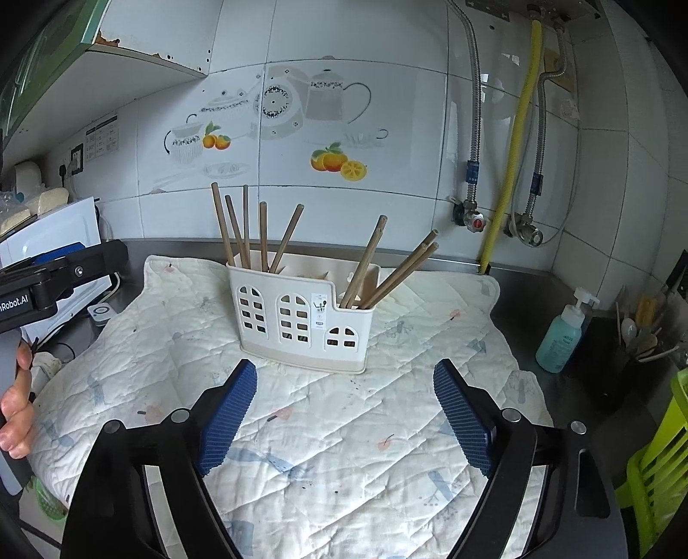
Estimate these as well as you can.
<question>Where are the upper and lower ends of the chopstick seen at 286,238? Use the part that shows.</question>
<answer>301,204 and 271,273</answer>
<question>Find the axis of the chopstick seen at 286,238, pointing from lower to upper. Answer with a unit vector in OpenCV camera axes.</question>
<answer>[0.46, -0.69, -0.56]</answer>
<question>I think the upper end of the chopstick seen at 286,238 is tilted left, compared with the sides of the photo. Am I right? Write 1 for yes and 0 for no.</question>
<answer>0</answer>
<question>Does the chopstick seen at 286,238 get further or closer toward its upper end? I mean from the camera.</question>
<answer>closer</answer>
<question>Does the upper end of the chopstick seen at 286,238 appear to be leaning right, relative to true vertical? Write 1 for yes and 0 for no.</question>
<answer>1</answer>
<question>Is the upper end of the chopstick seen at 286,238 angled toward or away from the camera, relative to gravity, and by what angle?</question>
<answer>17° toward</answer>
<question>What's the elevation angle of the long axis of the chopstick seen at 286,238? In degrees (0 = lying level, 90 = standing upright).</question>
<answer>64°</answer>
